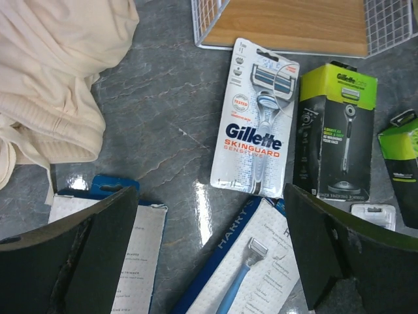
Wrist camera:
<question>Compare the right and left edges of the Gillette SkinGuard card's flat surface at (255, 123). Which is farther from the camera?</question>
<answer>Right</answer>
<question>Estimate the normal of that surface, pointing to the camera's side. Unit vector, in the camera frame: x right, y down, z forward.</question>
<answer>x=0.34, y=-0.05, z=-0.94</answer>
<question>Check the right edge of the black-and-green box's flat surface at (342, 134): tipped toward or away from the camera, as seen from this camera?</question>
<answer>Away</answer>
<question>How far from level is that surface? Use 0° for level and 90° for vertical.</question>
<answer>1 degree</answer>
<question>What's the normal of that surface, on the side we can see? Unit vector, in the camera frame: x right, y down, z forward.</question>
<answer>x=0.31, y=-0.02, z=-0.95</answer>
